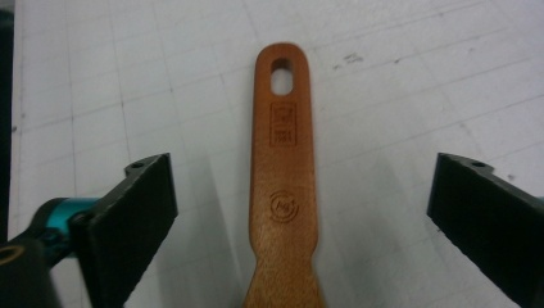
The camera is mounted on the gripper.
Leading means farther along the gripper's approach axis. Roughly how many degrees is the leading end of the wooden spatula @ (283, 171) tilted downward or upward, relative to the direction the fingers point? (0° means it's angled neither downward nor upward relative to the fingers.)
up by 49 degrees
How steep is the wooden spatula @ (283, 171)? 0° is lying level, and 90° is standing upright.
2 degrees
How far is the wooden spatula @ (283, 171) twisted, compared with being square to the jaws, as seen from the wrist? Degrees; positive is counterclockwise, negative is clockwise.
-1
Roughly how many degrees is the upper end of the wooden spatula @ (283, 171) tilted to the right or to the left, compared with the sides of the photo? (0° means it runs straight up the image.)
0 degrees
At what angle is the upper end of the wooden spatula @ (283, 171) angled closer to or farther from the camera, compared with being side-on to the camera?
farther by 24 degrees
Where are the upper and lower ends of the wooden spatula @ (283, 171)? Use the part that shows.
(282, 44) and (284, 306)
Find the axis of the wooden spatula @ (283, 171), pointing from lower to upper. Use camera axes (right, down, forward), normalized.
(0.01, -0.92, 0.40)
